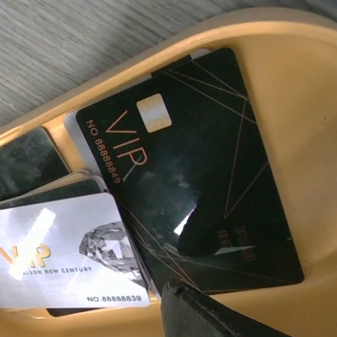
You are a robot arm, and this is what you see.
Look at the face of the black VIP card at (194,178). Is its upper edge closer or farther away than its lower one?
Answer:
Closer
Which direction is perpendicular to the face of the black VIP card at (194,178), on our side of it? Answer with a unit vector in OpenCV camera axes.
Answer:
[-0.14, 0.40, -0.91]
